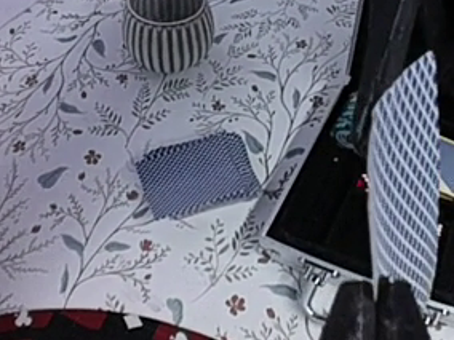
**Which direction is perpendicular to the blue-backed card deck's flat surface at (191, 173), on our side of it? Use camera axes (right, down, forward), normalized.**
[0.00, -0.44, -0.90]

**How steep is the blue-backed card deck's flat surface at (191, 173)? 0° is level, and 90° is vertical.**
8°

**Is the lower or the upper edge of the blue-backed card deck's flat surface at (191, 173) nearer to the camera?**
lower

